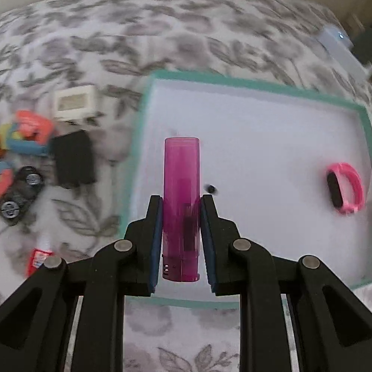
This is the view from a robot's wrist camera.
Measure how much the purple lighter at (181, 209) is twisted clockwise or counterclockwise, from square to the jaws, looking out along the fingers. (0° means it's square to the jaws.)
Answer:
CW by 1°
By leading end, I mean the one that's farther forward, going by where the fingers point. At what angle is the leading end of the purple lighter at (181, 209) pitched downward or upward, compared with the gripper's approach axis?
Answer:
up by 64°
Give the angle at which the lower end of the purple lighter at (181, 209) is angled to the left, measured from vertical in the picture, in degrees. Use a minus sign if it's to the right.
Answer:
1
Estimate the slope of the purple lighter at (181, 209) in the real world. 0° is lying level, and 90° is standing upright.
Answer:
12°
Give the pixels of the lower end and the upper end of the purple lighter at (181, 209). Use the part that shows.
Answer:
(180, 281) and (181, 137)
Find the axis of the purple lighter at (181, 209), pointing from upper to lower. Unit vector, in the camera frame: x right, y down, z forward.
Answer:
x=-0.01, y=1.00, z=-0.01
